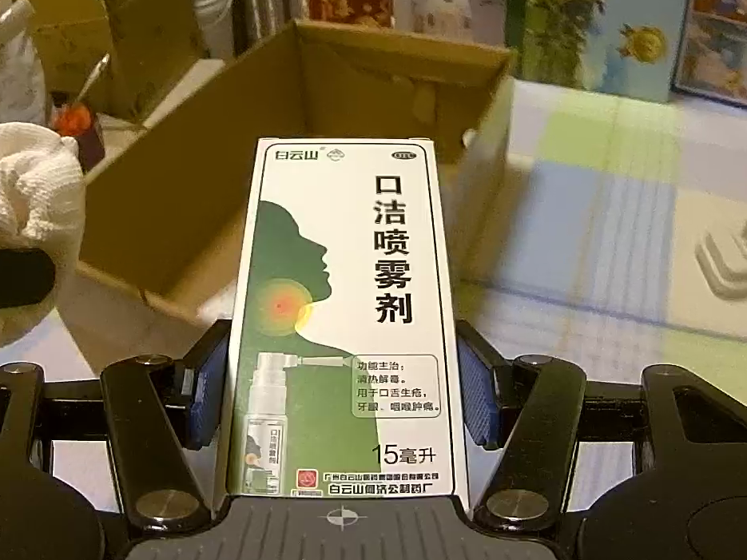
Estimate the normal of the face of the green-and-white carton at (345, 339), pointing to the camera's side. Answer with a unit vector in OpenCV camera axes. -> (0.02, -0.57, -0.82)
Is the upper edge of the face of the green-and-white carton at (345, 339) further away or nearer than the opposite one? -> Further away.
